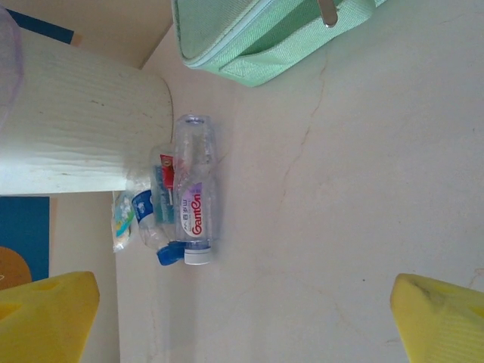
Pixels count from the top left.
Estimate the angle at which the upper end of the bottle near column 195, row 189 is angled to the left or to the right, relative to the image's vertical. 1° to the left.
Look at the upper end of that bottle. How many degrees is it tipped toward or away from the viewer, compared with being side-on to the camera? 4° away from the viewer.
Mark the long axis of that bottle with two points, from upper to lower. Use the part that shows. column 193, row 115 and column 196, row 264
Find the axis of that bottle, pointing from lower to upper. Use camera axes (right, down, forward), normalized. (-0.03, -1.00, 0.09)
